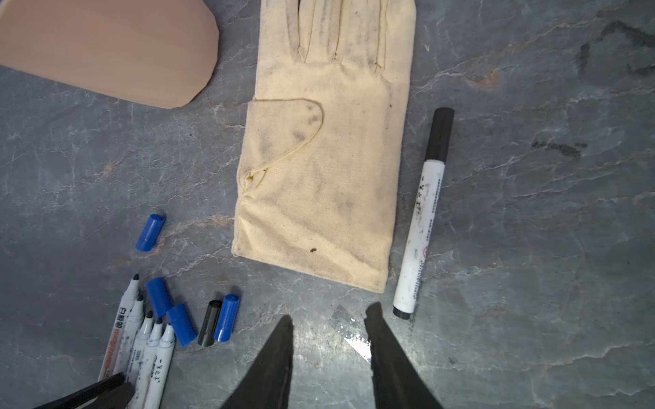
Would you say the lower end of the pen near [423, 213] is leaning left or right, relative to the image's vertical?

left

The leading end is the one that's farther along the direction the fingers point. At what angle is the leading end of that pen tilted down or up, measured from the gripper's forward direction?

64 deg up

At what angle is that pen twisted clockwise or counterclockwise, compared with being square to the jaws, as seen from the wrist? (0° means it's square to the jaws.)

14 deg clockwise

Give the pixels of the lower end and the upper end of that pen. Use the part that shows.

[400, 317] and [446, 108]

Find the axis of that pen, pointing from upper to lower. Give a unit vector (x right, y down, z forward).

(-0.22, 0.97, 0.04)

